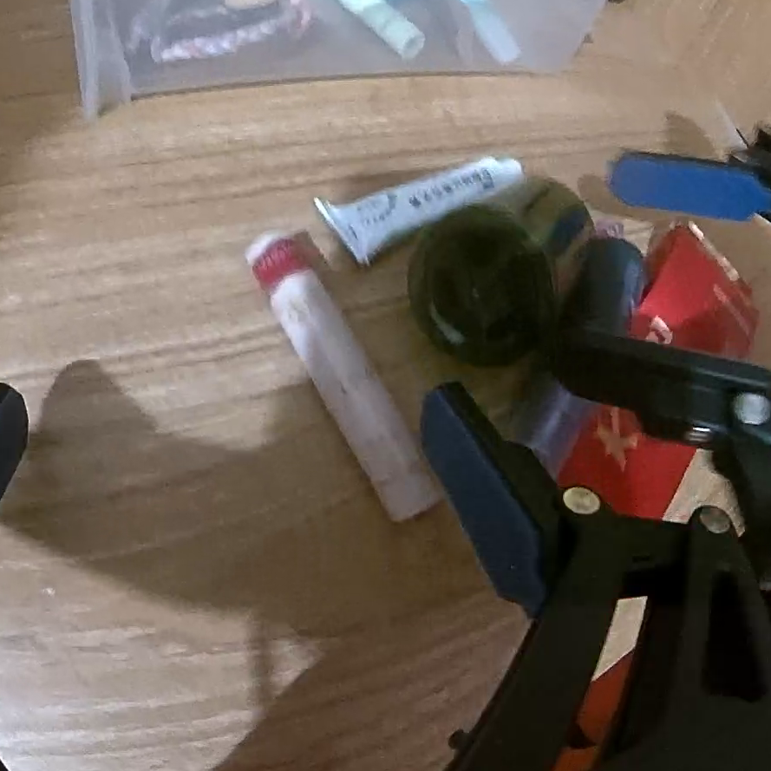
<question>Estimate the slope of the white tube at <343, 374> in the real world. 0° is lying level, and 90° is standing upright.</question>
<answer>2 deg</answer>
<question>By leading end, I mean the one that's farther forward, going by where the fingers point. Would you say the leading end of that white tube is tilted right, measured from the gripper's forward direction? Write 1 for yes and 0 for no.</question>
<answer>0</answer>
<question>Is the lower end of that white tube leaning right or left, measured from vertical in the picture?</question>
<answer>right</answer>
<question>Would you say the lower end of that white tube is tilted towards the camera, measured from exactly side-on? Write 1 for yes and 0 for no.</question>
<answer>1</answer>
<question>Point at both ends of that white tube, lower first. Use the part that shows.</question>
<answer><422, 511> and <261, 237></answer>
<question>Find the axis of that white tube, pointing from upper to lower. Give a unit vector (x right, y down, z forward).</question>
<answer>(0.52, 0.84, -0.16)</answer>
